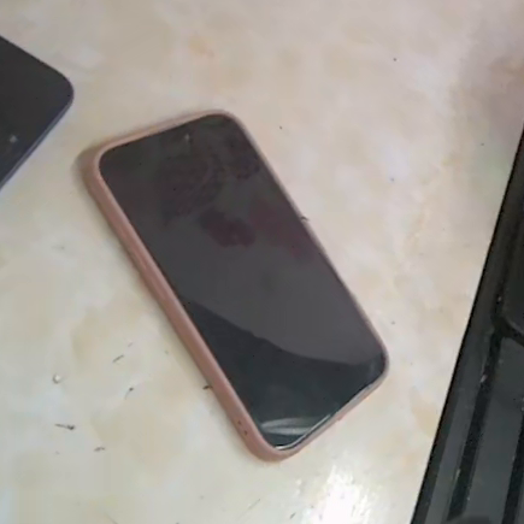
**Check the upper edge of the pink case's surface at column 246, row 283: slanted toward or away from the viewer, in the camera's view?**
Away

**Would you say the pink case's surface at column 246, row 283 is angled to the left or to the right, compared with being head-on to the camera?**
Right

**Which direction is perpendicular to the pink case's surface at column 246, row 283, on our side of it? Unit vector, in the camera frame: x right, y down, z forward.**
[0.37, -0.42, -0.83]

